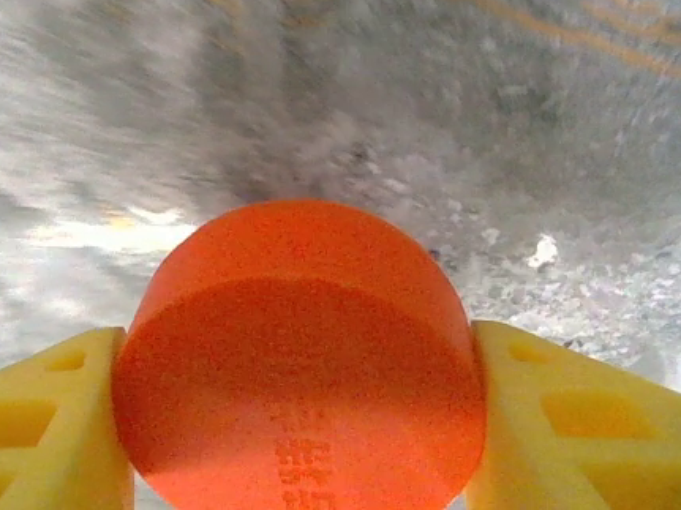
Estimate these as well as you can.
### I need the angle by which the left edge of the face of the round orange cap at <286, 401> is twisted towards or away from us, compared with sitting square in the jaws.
Away by 3 degrees.

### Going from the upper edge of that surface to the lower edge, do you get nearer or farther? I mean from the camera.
Farther.

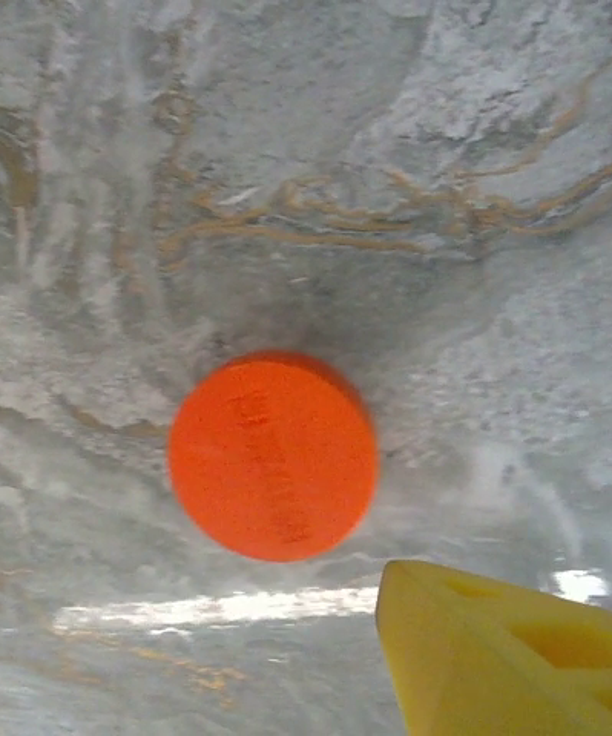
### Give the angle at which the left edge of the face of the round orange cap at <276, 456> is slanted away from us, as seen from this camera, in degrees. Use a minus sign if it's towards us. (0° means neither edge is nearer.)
8

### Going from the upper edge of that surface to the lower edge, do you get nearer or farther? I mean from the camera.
Farther.

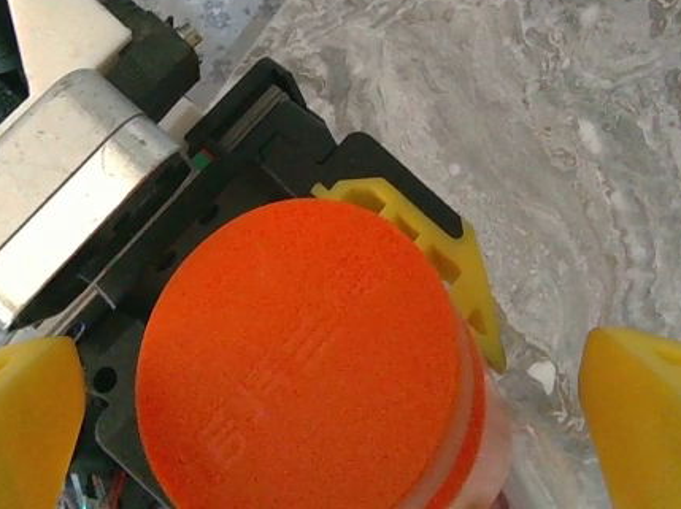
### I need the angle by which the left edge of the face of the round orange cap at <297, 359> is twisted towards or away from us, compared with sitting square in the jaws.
Away by 13 degrees.

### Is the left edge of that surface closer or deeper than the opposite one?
Deeper.

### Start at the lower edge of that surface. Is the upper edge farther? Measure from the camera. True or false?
True.

